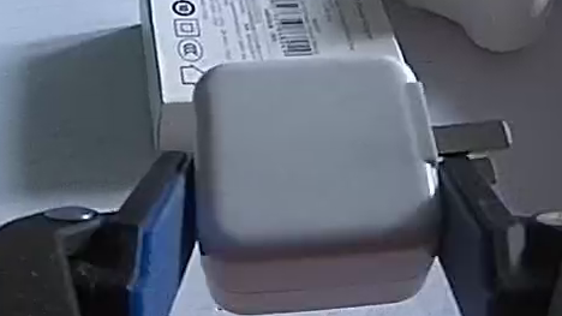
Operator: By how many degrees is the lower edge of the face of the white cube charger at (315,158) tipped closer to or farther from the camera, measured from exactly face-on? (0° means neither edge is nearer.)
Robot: 34° closer to the camera
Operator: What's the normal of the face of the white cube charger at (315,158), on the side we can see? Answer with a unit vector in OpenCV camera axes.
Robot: x=-0.02, y=-0.56, z=-0.83
